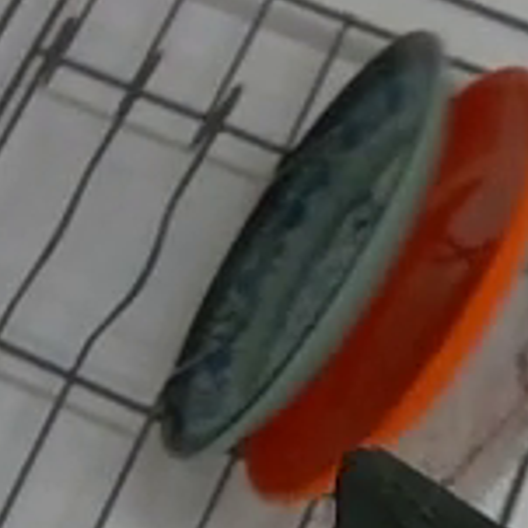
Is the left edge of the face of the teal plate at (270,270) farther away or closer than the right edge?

farther away

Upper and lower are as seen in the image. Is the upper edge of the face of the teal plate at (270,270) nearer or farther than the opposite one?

farther

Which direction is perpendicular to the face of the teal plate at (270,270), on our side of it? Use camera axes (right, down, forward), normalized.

(-0.83, -0.50, -0.25)

